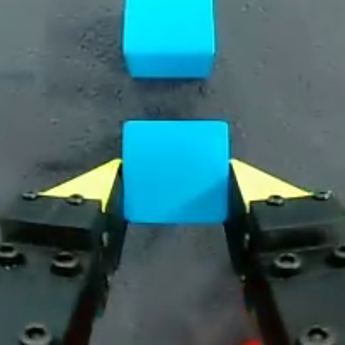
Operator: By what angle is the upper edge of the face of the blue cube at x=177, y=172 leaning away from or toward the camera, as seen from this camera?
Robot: 1° away
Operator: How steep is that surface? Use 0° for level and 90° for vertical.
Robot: 2°
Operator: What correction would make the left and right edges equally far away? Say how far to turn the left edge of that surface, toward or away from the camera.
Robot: 0°
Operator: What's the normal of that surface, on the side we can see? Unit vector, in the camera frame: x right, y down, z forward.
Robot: [-0.01, -0.02, -1.00]
